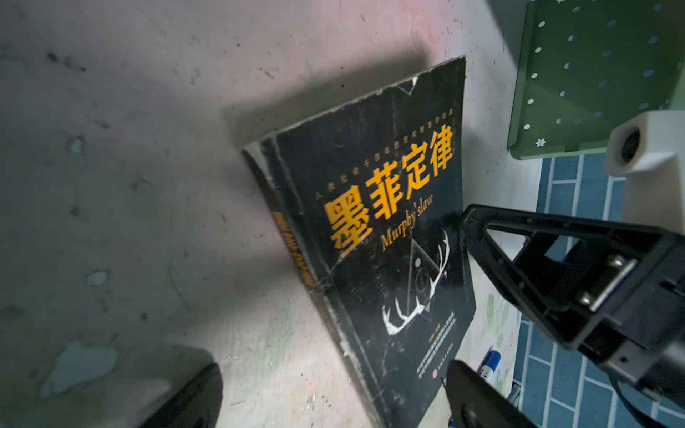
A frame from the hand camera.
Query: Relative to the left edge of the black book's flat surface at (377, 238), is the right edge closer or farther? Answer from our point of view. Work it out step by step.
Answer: Normal (right, down, forward): [0.67, 0.09, -0.73]
Result: farther
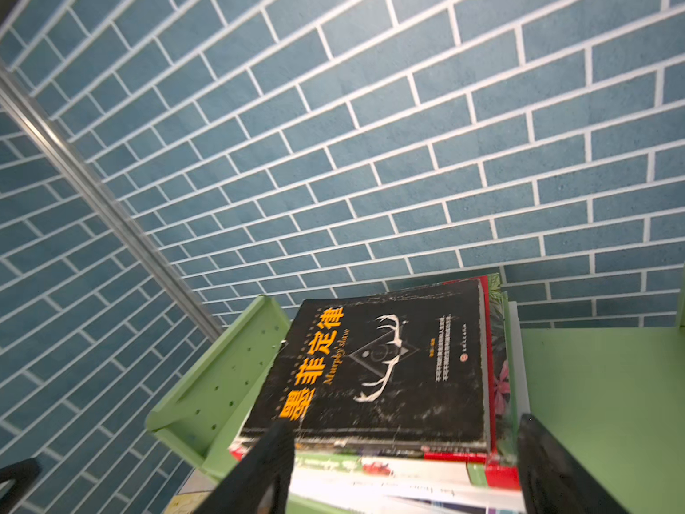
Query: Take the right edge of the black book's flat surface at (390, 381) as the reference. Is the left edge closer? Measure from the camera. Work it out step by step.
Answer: Normal (right, down, forward): [-0.43, -0.77, -0.47]
Result: no
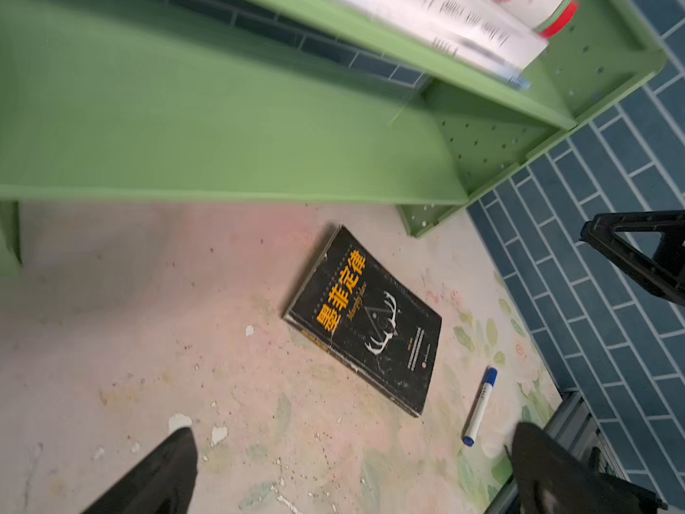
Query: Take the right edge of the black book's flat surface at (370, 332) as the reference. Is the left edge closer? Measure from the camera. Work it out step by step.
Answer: Normal (right, down, forward): [0.51, -0.42, -0.75]
Result: yes
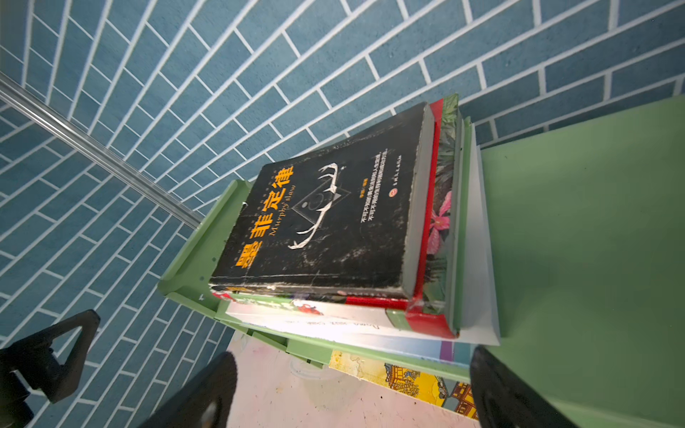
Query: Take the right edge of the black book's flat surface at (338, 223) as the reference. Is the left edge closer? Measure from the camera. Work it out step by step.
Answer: Normal (right, down, forward): [-0.56, -0.55, -0.62]
Result: no
